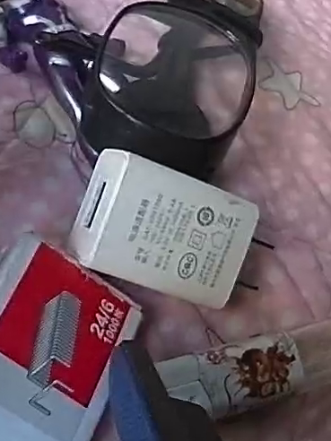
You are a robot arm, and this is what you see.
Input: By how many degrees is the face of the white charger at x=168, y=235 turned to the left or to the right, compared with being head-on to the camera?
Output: Right by 24°
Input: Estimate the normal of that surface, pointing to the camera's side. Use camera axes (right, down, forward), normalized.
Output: x=0.41, y=-0.05, z=-0.91
